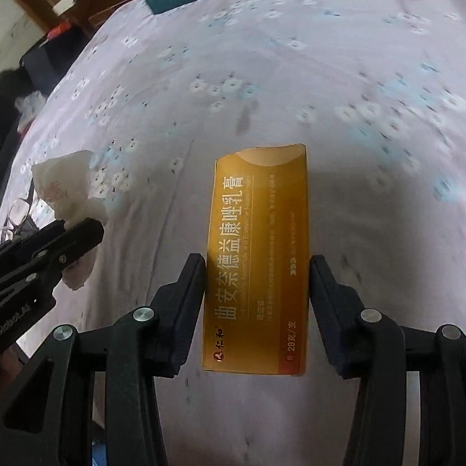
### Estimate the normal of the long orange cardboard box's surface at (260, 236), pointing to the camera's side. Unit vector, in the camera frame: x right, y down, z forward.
(-0.31, -0.29, -0.91)

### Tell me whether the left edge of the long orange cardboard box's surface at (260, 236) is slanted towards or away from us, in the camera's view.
away

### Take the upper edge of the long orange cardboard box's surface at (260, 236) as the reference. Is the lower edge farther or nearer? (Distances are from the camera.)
nearer

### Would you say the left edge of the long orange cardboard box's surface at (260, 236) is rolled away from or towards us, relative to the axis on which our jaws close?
away

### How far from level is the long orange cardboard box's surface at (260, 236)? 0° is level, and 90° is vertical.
5 degrees

